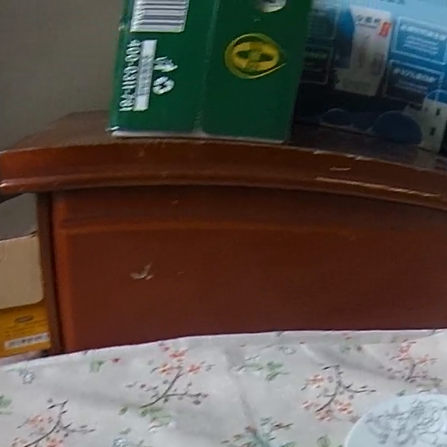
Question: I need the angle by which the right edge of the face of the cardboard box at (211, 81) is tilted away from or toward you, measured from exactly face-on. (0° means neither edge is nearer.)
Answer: 4 degrees away.

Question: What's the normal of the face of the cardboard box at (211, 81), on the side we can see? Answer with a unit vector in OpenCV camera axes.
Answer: [0.10, 0.29, -0.95]

